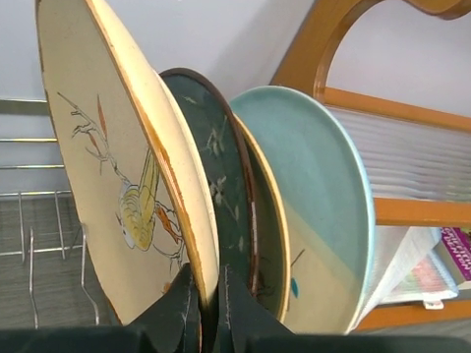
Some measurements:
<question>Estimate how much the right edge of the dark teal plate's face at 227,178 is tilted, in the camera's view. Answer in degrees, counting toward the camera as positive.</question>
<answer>49</answer>
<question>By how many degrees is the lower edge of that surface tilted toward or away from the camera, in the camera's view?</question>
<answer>toward by 8 degrees</answer>
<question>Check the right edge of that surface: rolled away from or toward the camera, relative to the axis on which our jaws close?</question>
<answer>toward</answer>
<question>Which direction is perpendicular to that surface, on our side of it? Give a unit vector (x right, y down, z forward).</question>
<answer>x=-0.74, y=-0.09, z=-0.67</answer>
